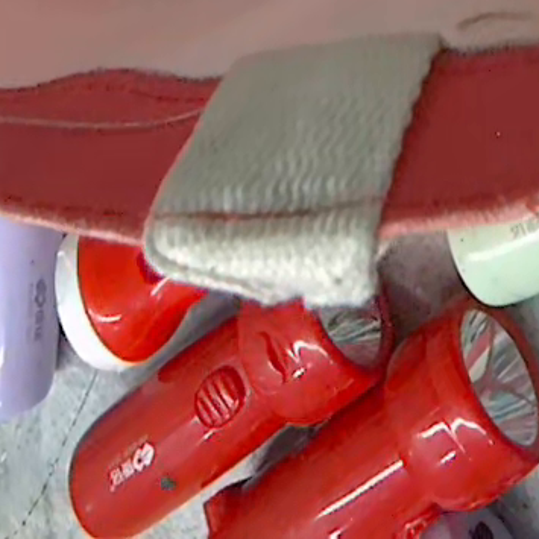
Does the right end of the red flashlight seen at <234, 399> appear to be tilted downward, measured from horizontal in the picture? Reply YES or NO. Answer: NO
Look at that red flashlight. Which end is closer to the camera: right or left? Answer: the right end
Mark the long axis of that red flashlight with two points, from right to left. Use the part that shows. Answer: <386, 320> and <68, 485>
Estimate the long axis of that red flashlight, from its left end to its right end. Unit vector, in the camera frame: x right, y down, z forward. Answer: [0.77, -0.33, -0.54]
